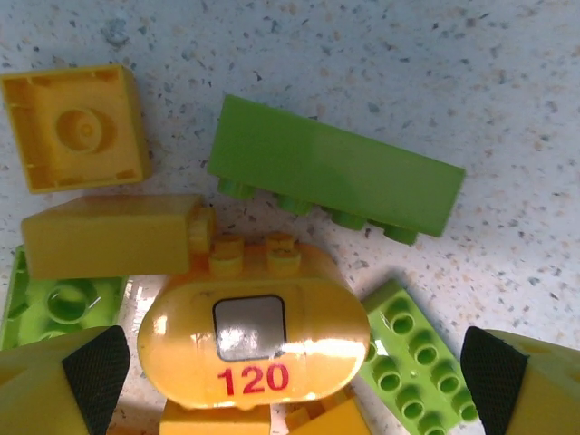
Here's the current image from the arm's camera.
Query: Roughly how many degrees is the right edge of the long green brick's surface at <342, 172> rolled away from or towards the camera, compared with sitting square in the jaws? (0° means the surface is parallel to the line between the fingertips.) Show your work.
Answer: Normal (right, down, forward): x=0.10, y=0.24, z=-0.97
Line between the fingertips: x=1.00, y=0.00, z=-0.02
Result: 7 degrees away from the camera.
